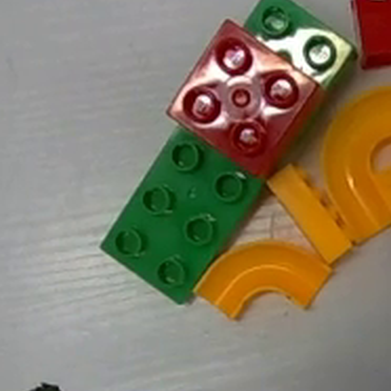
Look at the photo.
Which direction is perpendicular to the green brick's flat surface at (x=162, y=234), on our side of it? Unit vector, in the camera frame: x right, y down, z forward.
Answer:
x=-0.20, y=0.05, z=-0.98
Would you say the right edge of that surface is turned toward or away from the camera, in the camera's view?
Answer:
Toward the camera
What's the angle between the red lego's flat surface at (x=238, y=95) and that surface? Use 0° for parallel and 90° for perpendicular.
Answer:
11°
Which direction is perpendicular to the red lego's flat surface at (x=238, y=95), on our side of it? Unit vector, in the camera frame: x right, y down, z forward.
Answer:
x=-0.04, y=-0.03, z=-1.00
